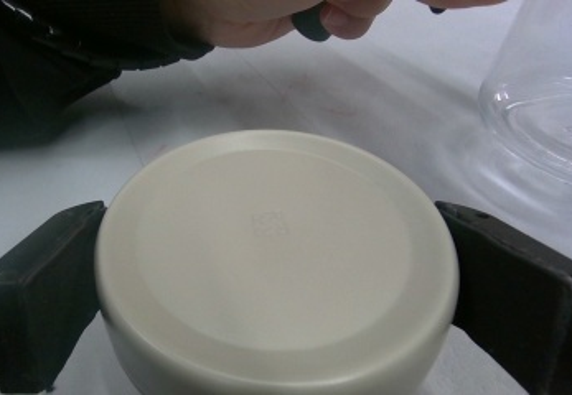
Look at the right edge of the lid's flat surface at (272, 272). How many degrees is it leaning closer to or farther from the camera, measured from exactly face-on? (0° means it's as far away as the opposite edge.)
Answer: Farther by 4°.
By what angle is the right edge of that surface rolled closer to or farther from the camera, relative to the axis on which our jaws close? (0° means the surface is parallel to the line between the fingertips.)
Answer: Closer by 2°.
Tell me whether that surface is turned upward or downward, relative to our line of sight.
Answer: Up.
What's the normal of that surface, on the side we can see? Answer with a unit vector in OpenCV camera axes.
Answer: [0.08, -0.69, -0.72]
